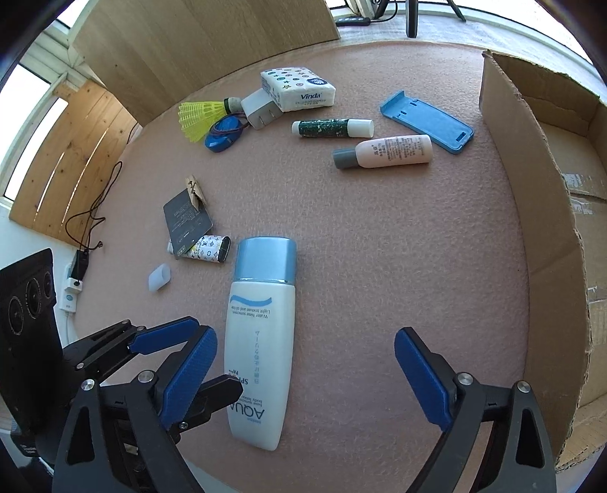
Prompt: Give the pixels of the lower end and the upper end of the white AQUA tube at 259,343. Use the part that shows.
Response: 257,449 and 268,236

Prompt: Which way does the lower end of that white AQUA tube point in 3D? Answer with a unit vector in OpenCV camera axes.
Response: (-0.06, 0.96, -0.27)

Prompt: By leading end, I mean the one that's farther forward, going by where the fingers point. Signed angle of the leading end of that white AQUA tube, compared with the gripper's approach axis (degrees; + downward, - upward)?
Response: -64

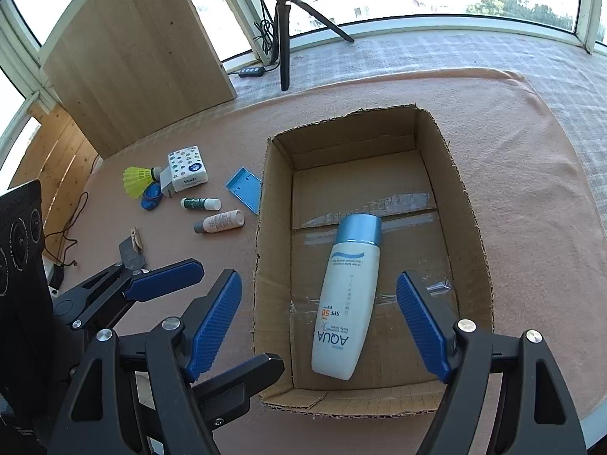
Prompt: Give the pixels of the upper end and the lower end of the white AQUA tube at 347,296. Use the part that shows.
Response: 360,213 and 330,377

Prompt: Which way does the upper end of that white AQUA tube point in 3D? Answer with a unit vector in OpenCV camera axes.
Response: (0.22, -0.91, 0.36)

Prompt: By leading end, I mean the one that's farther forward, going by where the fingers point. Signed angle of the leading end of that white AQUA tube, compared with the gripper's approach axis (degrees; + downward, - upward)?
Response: -48

